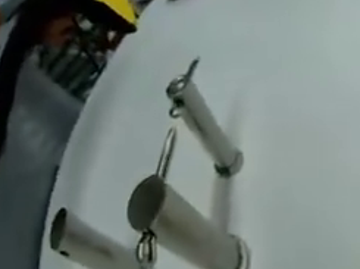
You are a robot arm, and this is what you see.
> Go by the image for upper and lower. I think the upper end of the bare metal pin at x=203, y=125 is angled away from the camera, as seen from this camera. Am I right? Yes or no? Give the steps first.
Ends: upper x=172, y=78; lower x=237, y=172
Axis, lower to upper (right, down, forward): x=-0.54, y=-0.59, z=-0.60
Result: No
